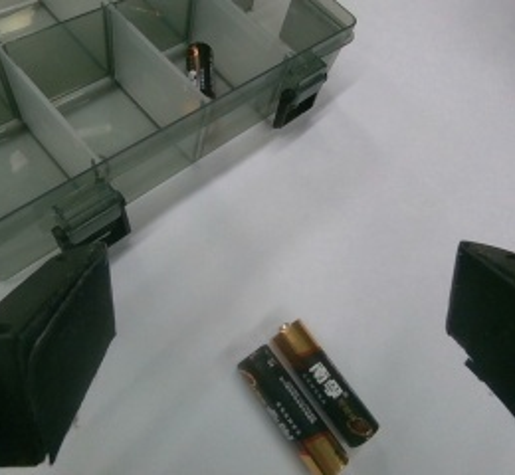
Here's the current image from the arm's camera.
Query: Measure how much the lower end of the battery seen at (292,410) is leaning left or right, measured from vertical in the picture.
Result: 38 degrees right
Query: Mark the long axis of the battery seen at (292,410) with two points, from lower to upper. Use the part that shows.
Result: (339,471) and (250,355)
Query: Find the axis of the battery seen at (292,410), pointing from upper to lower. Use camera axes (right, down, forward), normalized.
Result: (0.63, 0.75, -0.23)
